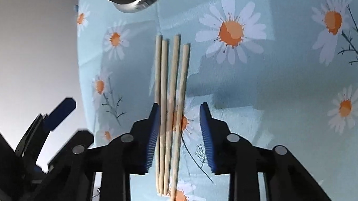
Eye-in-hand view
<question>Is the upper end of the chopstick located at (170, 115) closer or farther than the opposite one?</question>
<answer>closer</answer>
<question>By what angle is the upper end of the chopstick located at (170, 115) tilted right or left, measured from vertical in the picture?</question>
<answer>4° right</answer>
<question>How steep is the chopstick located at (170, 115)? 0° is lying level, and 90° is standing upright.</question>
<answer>0°</answer>
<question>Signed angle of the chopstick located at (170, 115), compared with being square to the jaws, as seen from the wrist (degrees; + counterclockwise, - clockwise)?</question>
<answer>-5</answer>
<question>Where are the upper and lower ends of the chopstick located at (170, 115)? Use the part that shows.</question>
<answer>(177, 34) and (165, 194)</answer>
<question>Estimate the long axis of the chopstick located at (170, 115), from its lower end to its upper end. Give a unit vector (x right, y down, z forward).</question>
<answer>[0.08, -0.98, -0.20]</answer>
